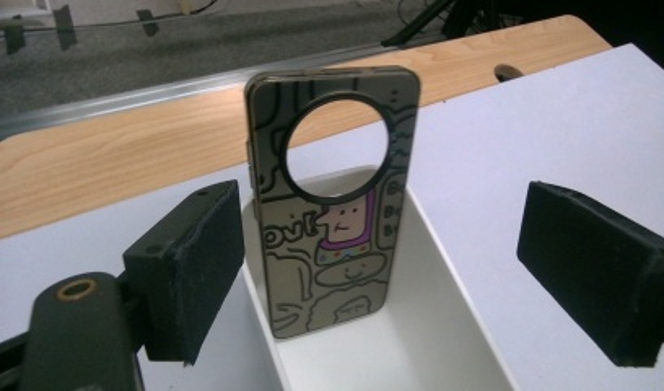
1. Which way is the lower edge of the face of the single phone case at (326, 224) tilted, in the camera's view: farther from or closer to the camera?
farther
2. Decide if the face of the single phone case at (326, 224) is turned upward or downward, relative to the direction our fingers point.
down
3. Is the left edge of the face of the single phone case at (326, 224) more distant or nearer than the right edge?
nearer
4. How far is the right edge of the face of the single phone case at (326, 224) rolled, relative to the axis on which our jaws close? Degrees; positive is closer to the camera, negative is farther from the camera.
-21
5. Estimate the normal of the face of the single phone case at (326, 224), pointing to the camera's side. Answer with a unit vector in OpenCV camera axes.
(0.33, 0.53, -0.78)
